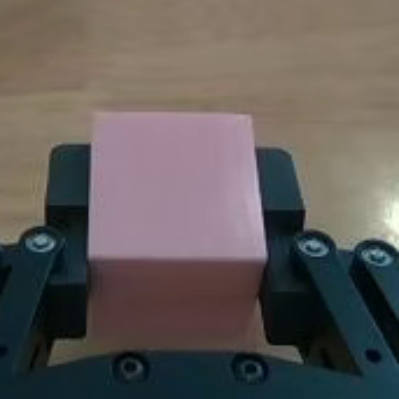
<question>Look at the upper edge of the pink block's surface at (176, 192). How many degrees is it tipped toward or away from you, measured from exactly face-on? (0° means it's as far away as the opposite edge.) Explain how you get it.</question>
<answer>Normal (right, down, forward): x=0.08, y=-0.64, z=-0.77
Result: away from me by 40 degrees</answer>
